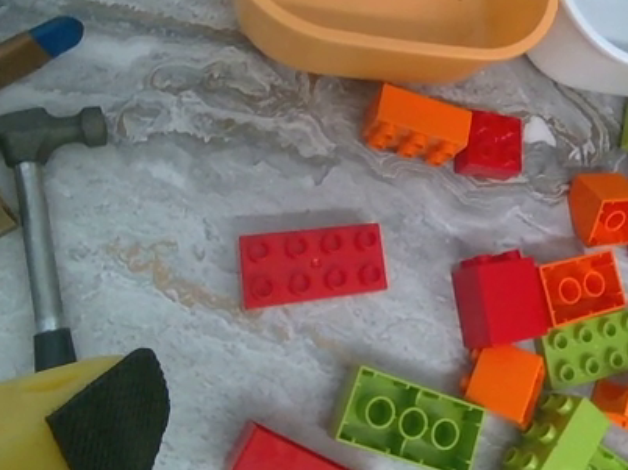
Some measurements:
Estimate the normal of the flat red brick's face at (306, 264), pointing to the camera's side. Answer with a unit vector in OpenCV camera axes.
(0.16, -0.14, -0.98)
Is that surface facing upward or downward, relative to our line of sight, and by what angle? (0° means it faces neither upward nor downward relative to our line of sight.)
Up by 6°
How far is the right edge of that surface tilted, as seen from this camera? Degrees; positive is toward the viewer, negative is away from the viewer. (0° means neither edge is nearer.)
-9
